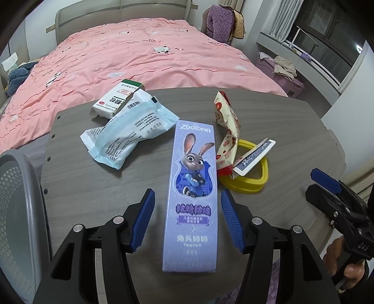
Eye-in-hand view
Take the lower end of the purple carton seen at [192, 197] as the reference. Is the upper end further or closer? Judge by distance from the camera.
further
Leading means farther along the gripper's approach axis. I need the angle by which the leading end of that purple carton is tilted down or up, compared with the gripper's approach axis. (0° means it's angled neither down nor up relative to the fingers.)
up by 44°
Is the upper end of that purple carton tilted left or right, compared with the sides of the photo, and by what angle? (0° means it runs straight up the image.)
right by 3°
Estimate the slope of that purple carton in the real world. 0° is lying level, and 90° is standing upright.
0°
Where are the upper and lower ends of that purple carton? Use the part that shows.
[195, 121] and [188, 273]
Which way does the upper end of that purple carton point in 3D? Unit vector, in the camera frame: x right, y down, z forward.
[0.06, -0.83, 0.55]
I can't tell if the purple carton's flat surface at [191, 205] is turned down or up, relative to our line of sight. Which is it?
up
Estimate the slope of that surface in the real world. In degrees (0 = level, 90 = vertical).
3°
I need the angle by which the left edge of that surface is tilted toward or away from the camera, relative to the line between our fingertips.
toward by 7°
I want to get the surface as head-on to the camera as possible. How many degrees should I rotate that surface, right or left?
turn it left by 9°
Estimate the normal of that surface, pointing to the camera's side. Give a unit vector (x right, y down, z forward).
[0.13, -0.54, -0.83]
